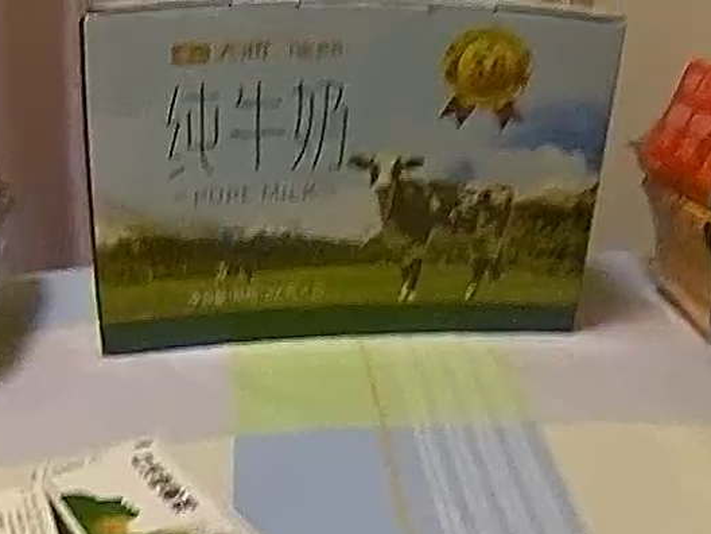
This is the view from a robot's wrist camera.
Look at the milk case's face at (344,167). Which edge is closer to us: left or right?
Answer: The left edge
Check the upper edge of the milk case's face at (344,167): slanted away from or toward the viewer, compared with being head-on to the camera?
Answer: Toward
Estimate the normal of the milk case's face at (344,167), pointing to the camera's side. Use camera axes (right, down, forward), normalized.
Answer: [0.16, 0.32, -0.93]
